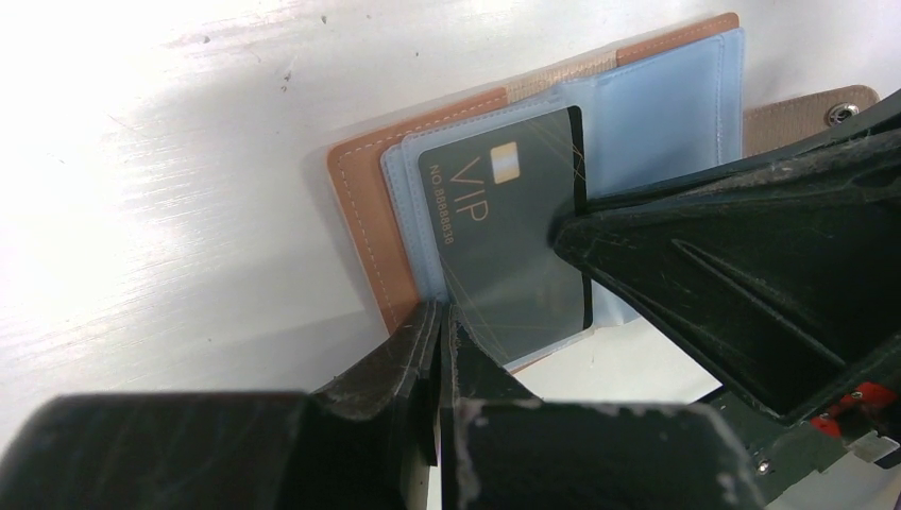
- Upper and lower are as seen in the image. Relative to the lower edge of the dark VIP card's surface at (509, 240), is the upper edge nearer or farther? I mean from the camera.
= Nearer
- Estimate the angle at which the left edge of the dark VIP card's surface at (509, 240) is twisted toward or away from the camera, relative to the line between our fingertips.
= 24 degrees toward the camera
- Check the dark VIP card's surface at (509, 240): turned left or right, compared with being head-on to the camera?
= Right
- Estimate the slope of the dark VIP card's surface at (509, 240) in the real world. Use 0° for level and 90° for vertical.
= 2 degrees
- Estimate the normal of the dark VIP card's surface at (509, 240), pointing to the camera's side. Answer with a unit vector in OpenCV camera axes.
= (0.37, 0.31, -0.88)
